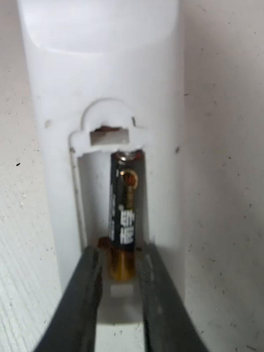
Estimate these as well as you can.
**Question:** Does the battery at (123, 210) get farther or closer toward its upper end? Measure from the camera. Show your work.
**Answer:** Ends: upper (126, 149); lower (119, 281)
Axis, lower to upper (right, down, forward): [0.06, -0.91, -0.40]
Result: closer

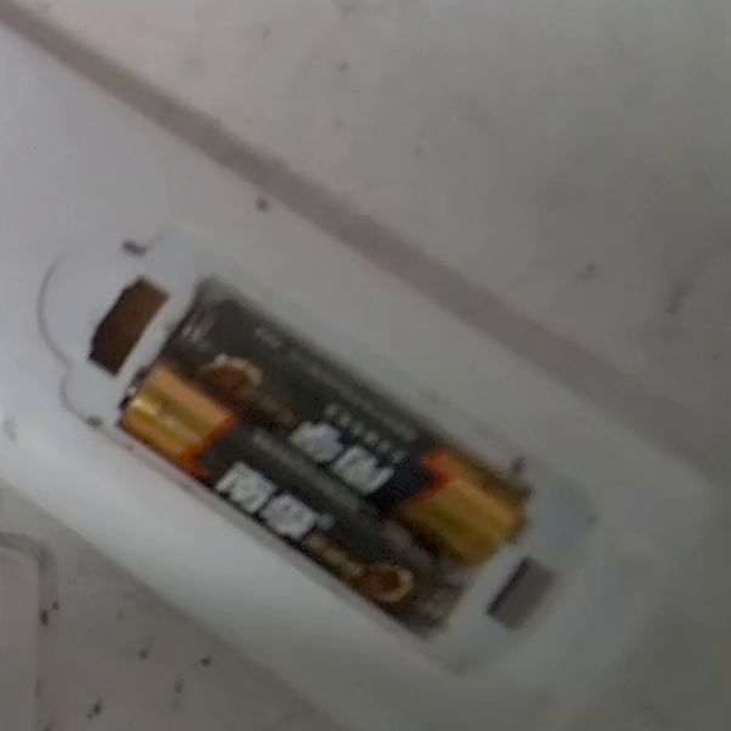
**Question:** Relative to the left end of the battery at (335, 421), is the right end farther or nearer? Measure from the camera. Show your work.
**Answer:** Ends: right (507, 545); left (185, 314)
Axis, left to right (right, down, forward): [0.77, 0.60, 0.21]
Result: farther

